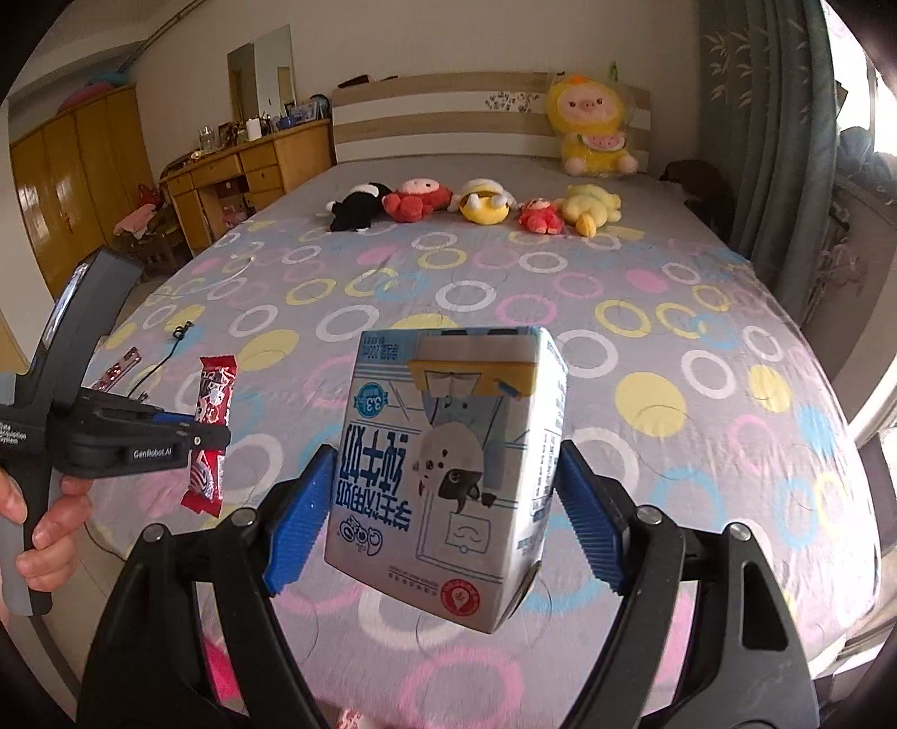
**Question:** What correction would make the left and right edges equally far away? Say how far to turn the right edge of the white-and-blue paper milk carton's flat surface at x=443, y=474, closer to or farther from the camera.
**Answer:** turn it farther from the camera by 27°

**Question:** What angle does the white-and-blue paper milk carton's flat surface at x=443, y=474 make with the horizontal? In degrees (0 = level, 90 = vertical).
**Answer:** 36°

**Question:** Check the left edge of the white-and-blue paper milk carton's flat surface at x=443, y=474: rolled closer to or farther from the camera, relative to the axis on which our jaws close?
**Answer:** farther

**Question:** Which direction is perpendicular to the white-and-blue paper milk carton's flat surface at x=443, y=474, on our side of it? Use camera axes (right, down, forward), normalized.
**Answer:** (-0.44, -0.26, -0.86)

